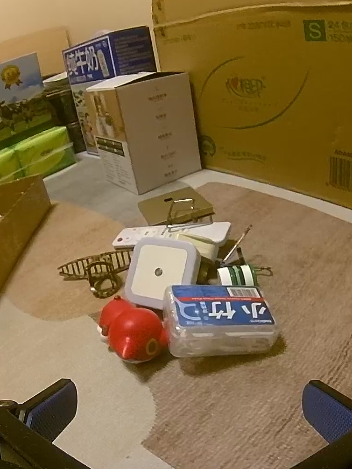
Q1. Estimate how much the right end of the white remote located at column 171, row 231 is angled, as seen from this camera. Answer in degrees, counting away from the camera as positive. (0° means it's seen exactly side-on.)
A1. -27

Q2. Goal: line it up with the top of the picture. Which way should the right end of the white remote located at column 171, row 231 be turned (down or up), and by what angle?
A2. Turn it down by 4 degrees

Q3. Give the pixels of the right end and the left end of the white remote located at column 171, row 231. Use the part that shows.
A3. column 230, row 228 and column 112, row 236

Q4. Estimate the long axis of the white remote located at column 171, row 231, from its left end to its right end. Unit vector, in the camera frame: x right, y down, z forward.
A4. x=0.90, y=-0.05, z=-0.43

